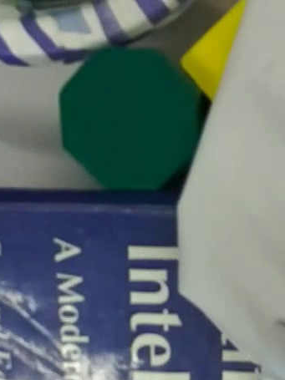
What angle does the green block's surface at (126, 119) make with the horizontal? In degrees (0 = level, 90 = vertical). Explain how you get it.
Normal (right, down, forward): x=-0.21, y=0.08, z=-0.97
Up: x=-0.21, y=0.04, z=-0.98
Result: 2 degrees

